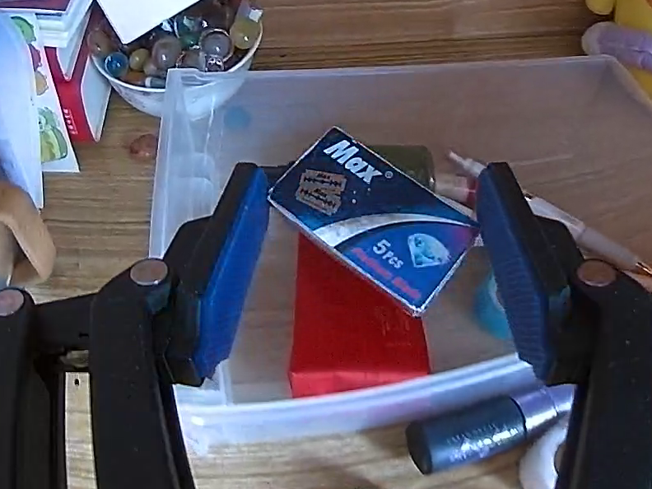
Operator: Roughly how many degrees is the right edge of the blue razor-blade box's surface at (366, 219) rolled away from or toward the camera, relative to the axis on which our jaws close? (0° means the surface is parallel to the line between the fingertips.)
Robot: 0°
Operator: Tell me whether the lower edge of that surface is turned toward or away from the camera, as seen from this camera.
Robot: toward the camera
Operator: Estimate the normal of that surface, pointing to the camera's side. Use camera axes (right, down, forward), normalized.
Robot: x=-0.08, y=-0.26, z=-0.96
